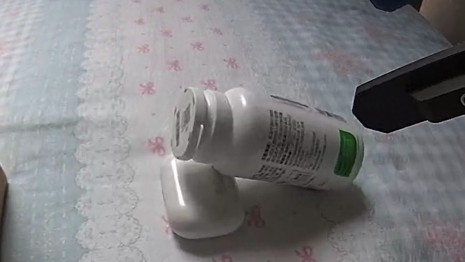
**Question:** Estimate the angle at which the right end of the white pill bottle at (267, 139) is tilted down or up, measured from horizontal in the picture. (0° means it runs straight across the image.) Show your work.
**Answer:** Ends: right (360, 167); left (173, 117)
Result: Down by 15°.

